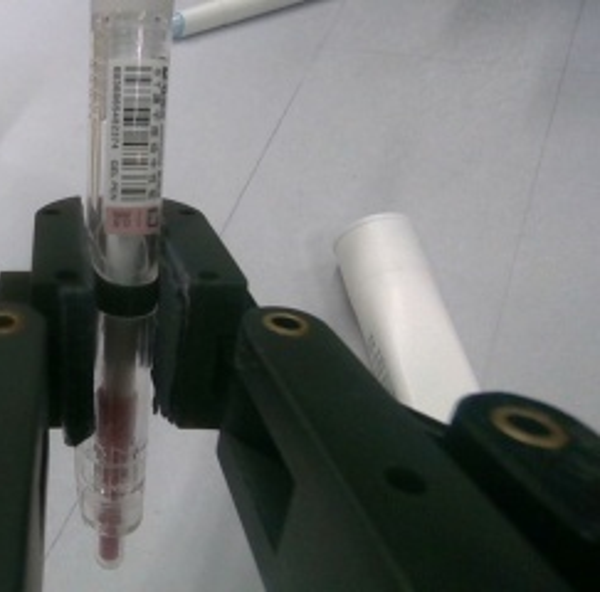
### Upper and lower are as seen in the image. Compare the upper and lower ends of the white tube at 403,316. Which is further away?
the upper end

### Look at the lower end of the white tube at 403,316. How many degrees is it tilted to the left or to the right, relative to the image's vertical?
to the right by 21°

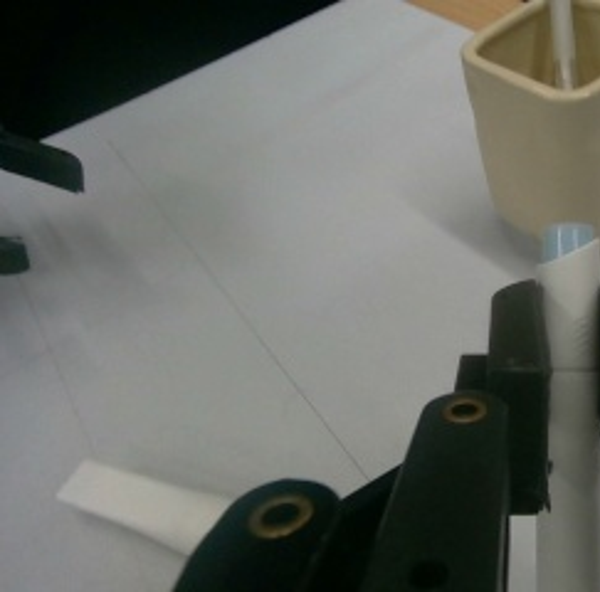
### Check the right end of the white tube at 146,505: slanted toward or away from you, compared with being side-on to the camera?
toward me

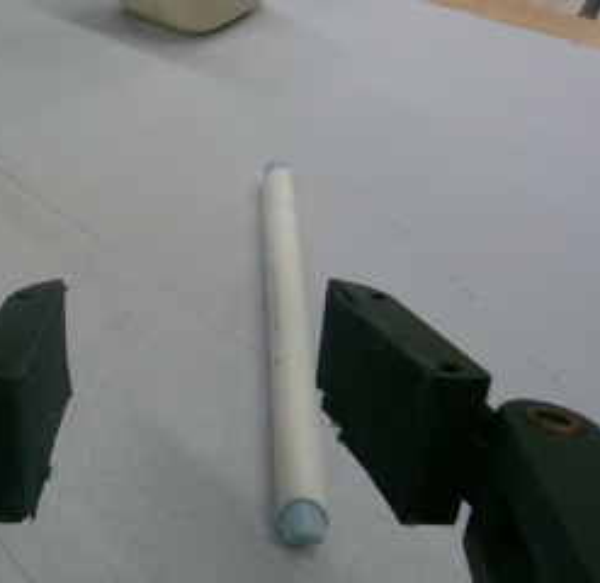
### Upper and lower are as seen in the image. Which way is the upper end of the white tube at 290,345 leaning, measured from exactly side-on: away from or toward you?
away from me

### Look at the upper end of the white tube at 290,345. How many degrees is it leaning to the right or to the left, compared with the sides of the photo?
to the left by 4°

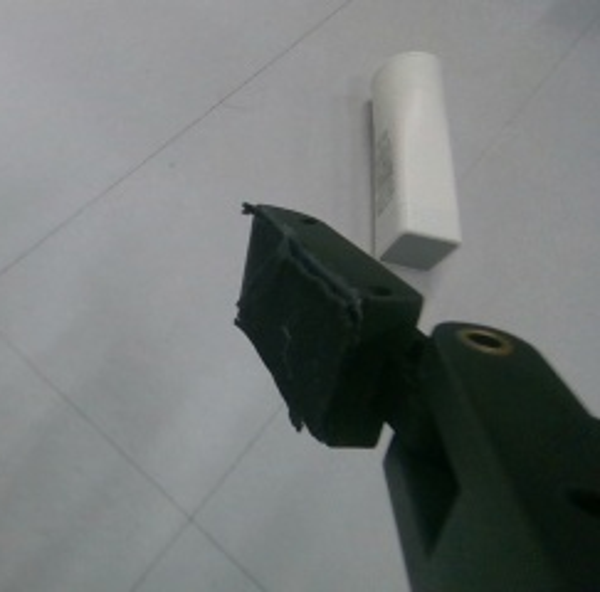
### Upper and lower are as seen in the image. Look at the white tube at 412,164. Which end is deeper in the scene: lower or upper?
the upper end

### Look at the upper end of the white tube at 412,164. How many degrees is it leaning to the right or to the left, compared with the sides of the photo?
to the left by 4°

